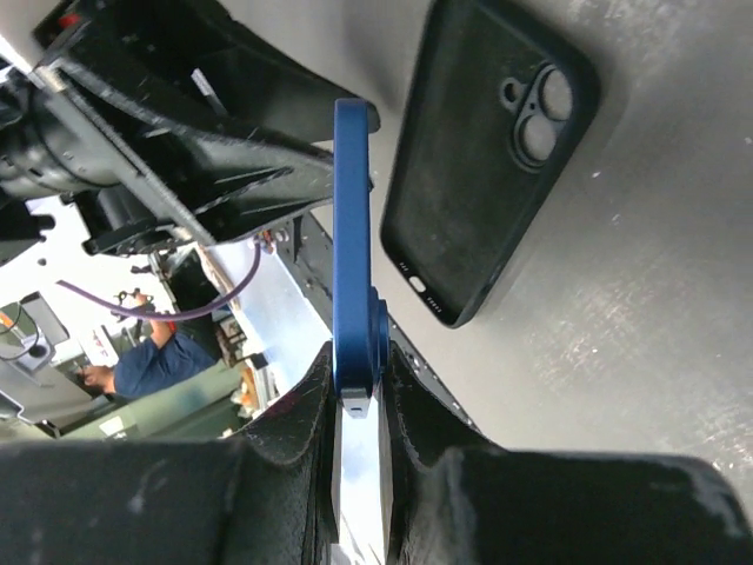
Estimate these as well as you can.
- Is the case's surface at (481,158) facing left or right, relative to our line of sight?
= Left.
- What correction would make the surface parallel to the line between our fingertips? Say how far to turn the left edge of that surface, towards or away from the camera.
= Turn it 54 degrees towards the camera.
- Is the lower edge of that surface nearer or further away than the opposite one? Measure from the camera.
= Further away.
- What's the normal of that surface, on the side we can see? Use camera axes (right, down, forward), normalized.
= x=-0.80, y=0.41, z=-0.43
